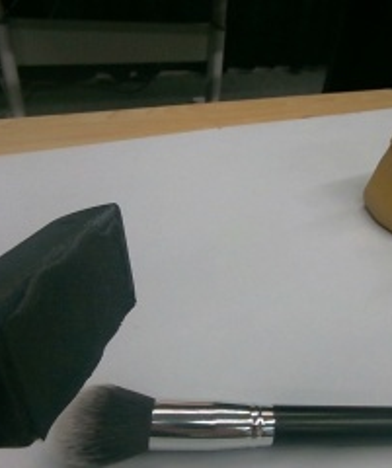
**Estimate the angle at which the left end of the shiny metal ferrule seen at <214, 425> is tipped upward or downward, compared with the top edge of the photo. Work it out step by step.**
Ends: left <151, 422>; right <274, 428>
Result: Upward by 3 degrees.

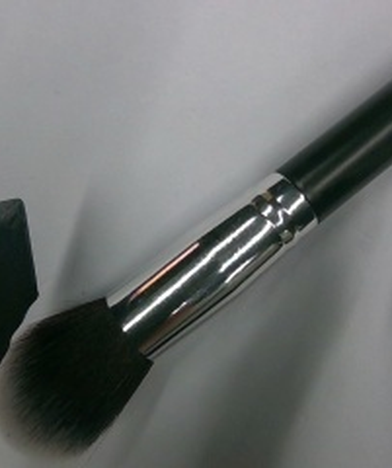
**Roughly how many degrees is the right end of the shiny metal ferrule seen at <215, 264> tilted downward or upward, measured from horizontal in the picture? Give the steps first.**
Ends: right <301, 193>; left <127, 335>
Result: Upward by 39 degrees.

